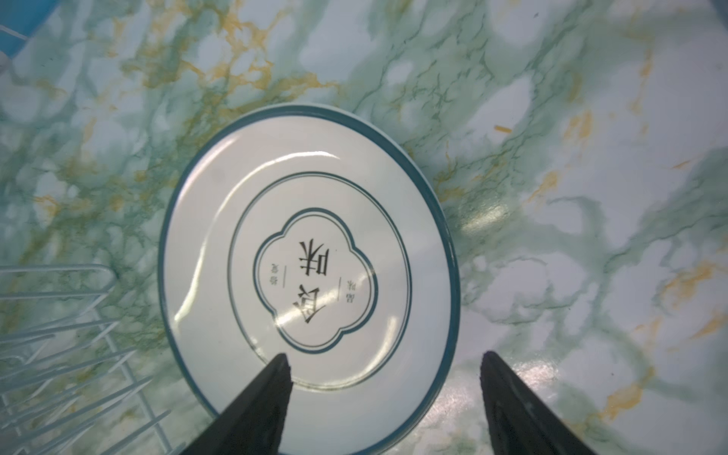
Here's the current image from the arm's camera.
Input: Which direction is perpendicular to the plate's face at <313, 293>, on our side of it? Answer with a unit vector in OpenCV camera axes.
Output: (-0.32, 0.05, -0.95)
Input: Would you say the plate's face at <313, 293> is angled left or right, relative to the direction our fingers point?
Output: left
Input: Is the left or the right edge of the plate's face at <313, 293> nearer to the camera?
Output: the right edge
